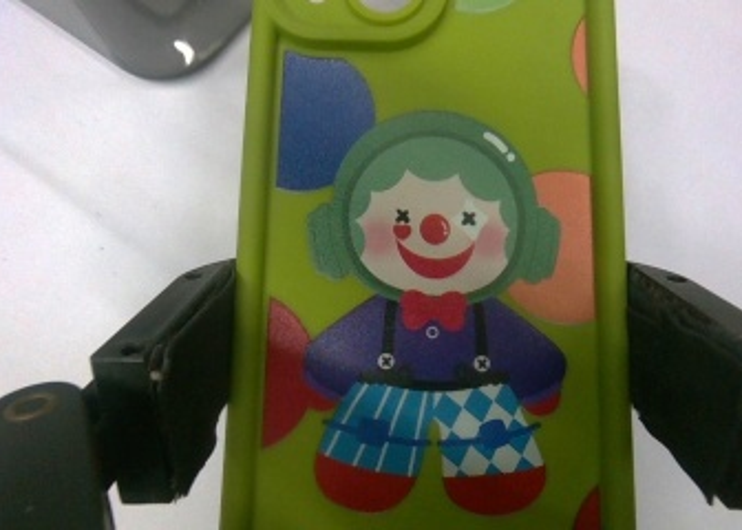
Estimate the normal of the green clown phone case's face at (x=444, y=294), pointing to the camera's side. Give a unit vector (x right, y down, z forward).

(-0.07, -0.11, -0.99)

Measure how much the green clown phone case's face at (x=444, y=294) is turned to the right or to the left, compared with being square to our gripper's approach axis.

4° left

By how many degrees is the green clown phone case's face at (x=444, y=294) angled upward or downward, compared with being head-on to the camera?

3° up

